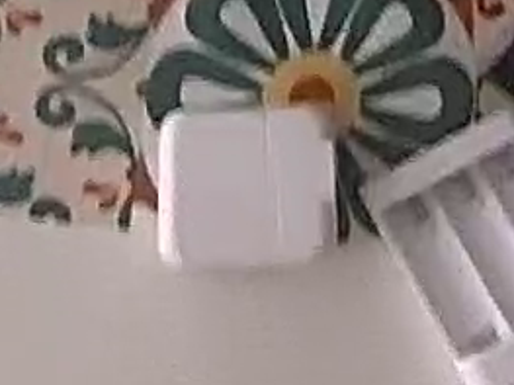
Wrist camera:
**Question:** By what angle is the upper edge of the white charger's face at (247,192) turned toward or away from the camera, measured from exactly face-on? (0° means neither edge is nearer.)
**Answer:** 2 deg away from the camera.

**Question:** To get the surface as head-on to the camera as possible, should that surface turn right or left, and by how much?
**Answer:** Turn it 1 deg right.

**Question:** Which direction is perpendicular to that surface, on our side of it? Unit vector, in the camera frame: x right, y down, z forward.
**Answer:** (-0.01, -0.04, -1.00)

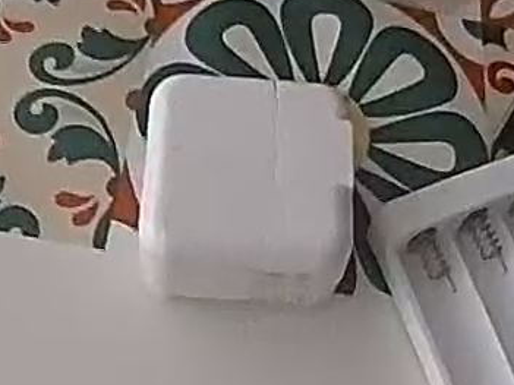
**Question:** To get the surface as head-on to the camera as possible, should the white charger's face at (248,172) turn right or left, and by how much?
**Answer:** Turn it 3 deg left.

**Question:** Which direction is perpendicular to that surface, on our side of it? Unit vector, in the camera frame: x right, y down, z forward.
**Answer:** (0.06, -0.42, -0.91)

